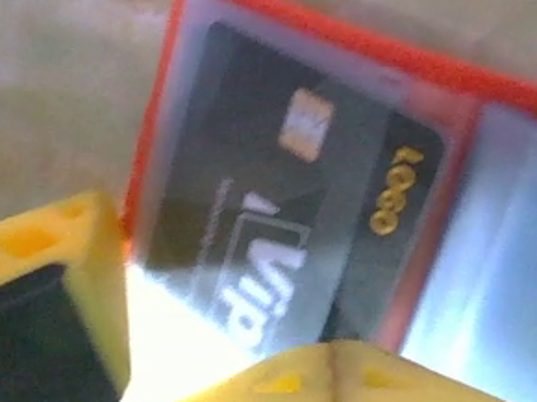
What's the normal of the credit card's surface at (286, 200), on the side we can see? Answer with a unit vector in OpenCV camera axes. x=-0.60, y=0.17, z=-0.79
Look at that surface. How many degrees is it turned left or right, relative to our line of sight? 36° left.
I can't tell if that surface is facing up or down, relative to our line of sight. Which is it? Down.
